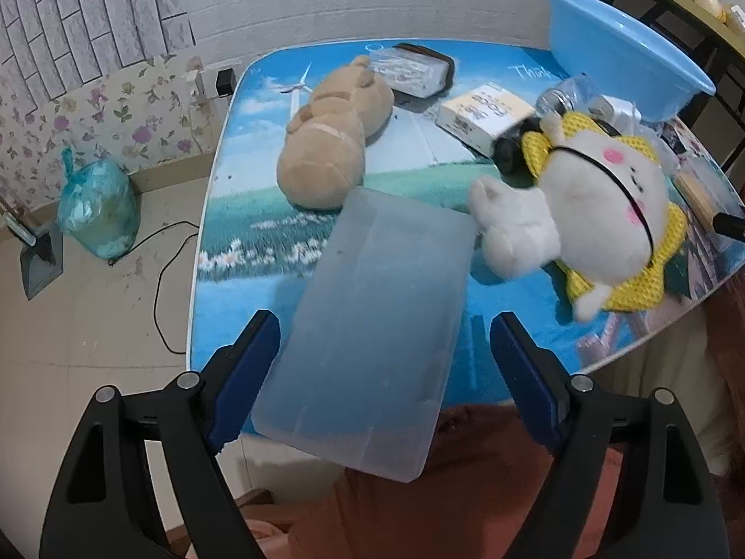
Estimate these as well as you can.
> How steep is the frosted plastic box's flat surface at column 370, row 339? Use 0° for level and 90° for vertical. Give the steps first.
Normal (right, down, forward): [-0.05, -0.41, -0.91]
Up: [0.00, -0.44, -0.90]
Result: 3 deg
